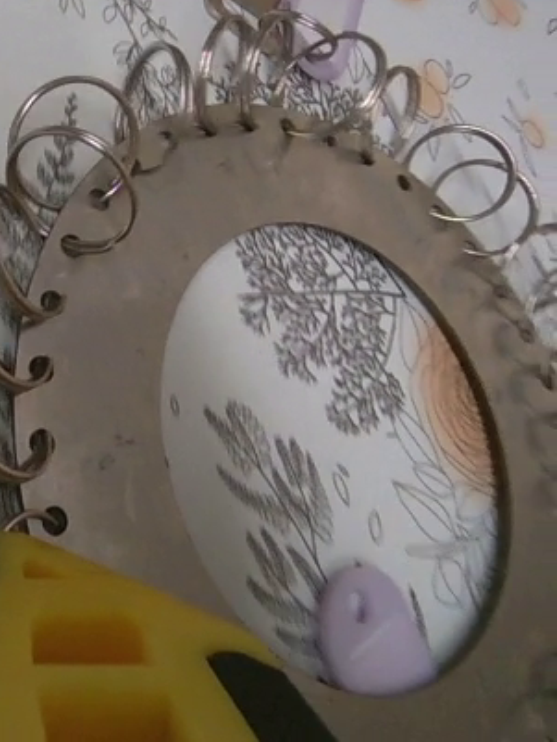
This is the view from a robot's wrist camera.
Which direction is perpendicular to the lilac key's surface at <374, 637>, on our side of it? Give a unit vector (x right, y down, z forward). x=0.69, y=-0.25, z=-0.68
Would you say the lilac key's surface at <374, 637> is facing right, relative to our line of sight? Yes
